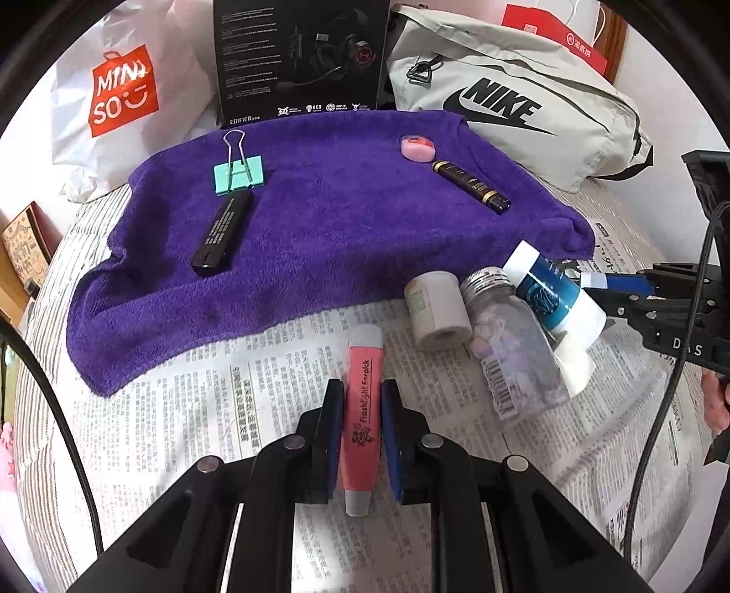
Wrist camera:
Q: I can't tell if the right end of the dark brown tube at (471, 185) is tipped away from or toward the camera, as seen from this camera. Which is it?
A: Toward the camera
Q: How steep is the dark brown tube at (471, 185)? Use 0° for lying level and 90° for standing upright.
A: 1°
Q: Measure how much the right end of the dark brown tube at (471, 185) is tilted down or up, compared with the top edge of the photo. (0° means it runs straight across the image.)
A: Down by 33°
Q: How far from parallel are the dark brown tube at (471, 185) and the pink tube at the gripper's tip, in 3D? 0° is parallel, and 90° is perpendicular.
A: 44°
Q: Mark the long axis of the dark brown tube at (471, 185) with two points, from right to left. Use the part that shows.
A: (507, 210) and (434, 162)
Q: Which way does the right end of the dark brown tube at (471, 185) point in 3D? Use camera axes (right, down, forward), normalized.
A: [0.65, 0.65, -0.39]
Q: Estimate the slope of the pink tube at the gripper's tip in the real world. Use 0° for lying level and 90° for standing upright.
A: 0°
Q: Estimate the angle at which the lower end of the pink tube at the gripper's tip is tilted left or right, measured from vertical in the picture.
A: Left by 4°
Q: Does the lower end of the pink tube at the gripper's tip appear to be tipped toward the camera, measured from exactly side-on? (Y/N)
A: Y
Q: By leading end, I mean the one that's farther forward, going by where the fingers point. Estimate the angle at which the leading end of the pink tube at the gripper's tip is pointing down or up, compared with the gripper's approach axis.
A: Up by 45°
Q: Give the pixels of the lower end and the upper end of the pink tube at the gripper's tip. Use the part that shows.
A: (355, 516) and (368, 324)
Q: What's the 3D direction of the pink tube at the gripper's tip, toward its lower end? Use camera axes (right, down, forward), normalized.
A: [-0.06, 0.83, -0.56]
